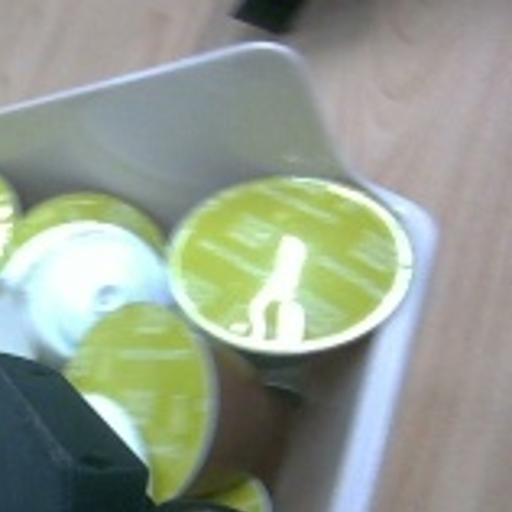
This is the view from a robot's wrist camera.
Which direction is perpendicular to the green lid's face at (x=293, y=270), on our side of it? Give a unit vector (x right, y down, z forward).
[0.11, -0.54, -0.83]
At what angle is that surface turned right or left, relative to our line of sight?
Right by 10 deg
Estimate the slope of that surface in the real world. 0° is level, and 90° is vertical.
23 deg
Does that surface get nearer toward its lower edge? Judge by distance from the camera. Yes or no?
Yes
